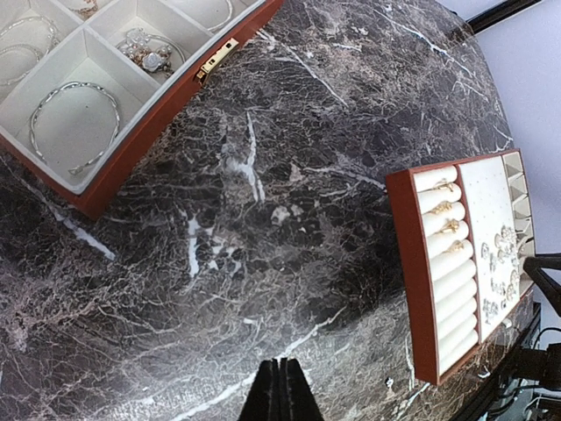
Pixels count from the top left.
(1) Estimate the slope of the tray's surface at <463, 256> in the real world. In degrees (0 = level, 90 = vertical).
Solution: 6 degrees.
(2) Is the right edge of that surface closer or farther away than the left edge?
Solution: Farther away.
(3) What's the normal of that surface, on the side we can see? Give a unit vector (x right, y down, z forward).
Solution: [0.38, -0.09, -0.92]
